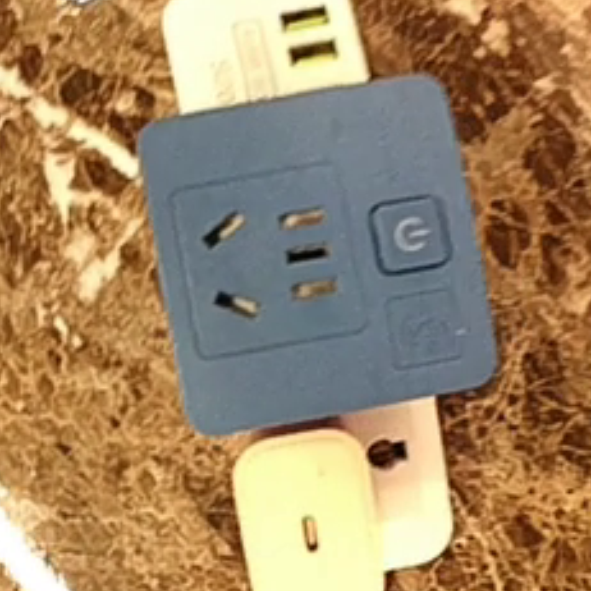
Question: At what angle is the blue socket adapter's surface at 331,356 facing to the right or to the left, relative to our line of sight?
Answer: 6° right

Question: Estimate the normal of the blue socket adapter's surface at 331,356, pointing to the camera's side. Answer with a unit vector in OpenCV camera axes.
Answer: x=0.06, y=-0.03, z=-1.00

